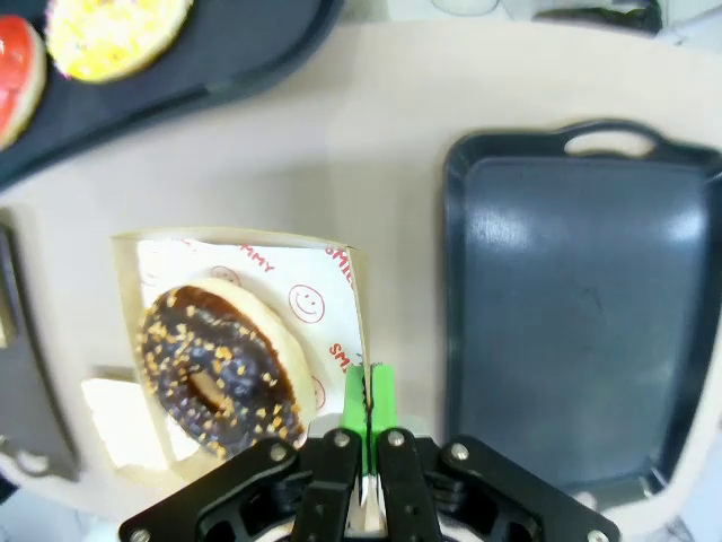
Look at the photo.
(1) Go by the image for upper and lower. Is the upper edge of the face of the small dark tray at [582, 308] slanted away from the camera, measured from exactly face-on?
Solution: No.
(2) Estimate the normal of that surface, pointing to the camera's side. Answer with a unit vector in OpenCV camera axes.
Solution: x=-0.08, y=0.24, z=-0.97
